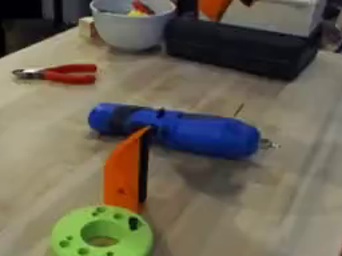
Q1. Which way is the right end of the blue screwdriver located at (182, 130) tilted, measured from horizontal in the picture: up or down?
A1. Down.

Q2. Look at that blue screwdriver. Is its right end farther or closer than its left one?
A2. Closer.

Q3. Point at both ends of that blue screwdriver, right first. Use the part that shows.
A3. (276, 149) and (90, 111)

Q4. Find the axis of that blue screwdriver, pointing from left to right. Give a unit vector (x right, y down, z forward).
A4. (0.95, 0.20, -0.26)

